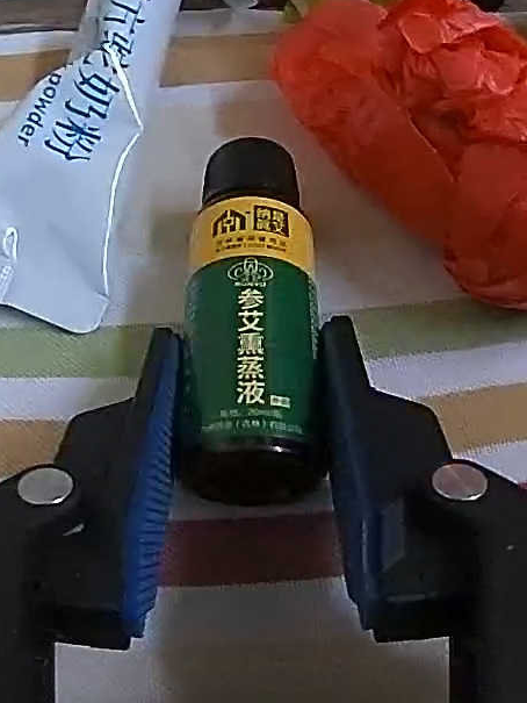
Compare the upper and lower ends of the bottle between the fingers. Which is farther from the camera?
the upper end
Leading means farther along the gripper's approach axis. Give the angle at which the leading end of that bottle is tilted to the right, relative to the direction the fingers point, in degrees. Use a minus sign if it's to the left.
0
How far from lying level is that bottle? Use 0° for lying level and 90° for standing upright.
2°
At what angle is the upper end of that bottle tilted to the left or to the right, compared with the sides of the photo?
0°
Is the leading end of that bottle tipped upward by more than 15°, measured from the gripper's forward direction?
yep
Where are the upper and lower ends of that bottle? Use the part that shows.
(x=248, y=137) and (x=250, y=504)
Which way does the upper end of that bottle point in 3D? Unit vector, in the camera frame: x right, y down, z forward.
[-0.02, -0.86, 0.50]
